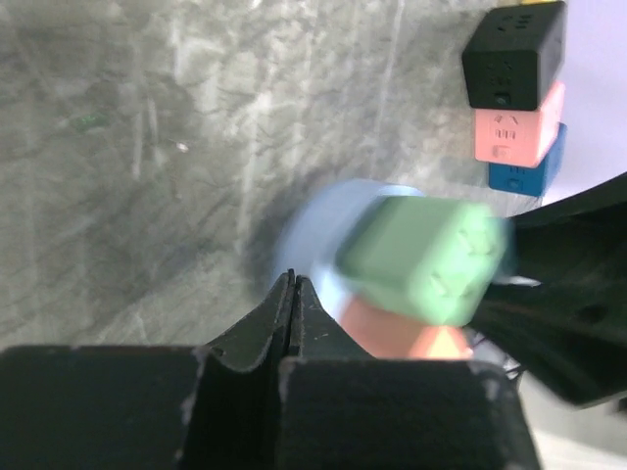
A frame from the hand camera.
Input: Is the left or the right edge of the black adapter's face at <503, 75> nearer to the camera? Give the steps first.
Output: Normal (right, down, forward): [-0.54, 0.78, -0.31]
Result: the right edge
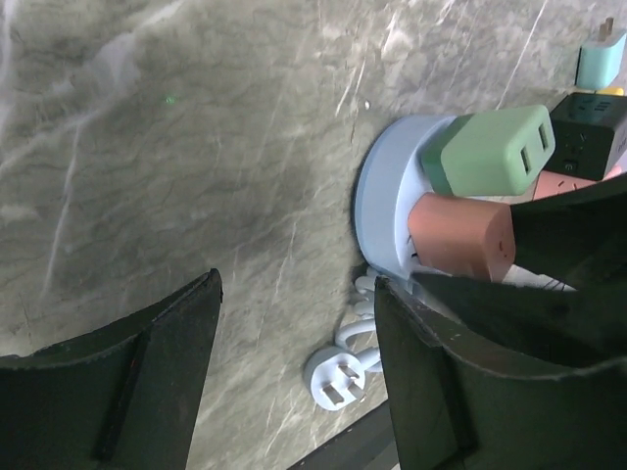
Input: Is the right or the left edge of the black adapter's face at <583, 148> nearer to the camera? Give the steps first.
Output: Normal (right, down, forward): [-0.72, 0.57, -0.40]
Result: the right edge
